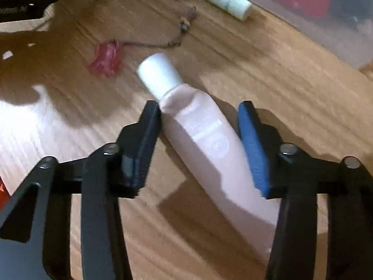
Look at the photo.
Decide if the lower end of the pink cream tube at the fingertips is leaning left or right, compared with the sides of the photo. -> right
